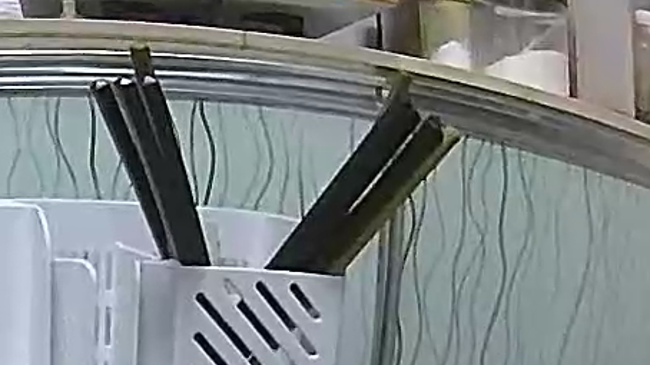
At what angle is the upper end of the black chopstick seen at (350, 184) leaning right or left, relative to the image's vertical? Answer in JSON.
{"direction": "right", "degrees": 36}
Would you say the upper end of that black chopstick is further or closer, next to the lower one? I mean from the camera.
Closer
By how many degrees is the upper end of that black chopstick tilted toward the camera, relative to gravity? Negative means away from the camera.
10
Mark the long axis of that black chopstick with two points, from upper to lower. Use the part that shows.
(416, 92) and (283, 277)
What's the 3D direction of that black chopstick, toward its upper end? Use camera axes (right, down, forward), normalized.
x=0.58, y=-0.80, z=-0.16
